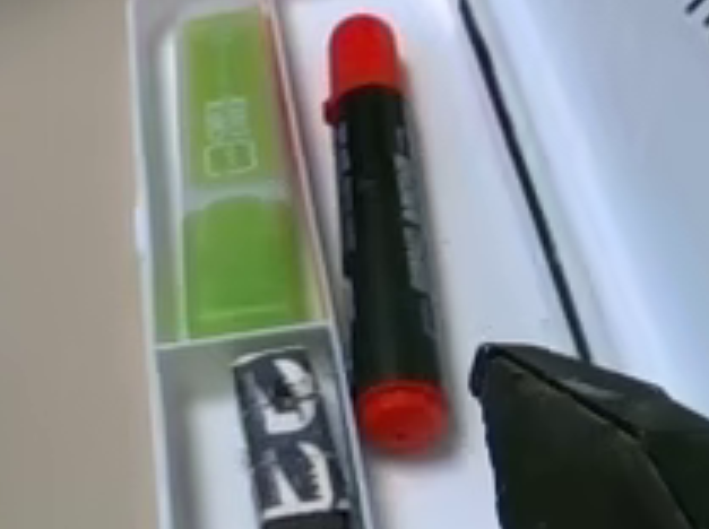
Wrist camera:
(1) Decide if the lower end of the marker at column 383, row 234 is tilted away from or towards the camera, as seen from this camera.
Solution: Towards the camera.
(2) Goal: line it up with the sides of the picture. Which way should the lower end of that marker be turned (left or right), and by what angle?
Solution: Turn it left by 6°.
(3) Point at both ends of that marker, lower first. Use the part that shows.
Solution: column 405, row 453 and column 360, row 14
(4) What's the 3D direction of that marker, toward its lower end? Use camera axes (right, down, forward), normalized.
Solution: [0.06, 0.73, -0.68]
